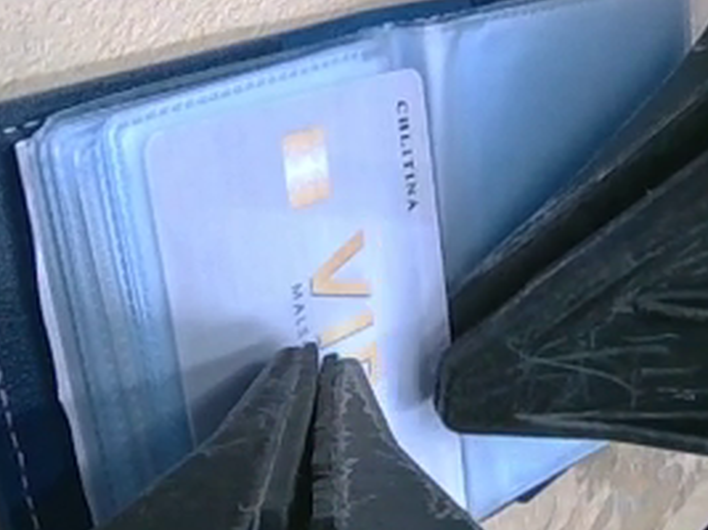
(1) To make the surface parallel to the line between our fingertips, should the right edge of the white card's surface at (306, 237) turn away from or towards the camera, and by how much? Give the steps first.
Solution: Normal (right, down, forward): (0.61, 0.16, -0.78)
Line between the fingertips: (1.00, 0.00, 0.00)
Result: turn it towards the camera by 38 deg
